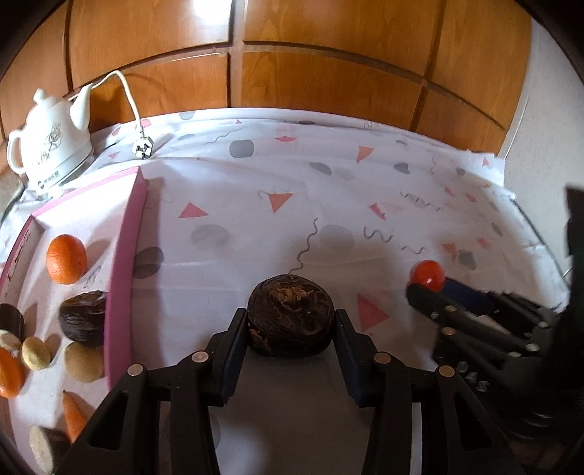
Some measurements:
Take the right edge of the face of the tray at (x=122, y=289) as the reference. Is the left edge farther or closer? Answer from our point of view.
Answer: Closer.
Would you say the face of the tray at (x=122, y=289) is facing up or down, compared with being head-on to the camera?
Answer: Up.
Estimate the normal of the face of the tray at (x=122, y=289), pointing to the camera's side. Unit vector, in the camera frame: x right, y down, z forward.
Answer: (0.92, -0.18, 0.35)
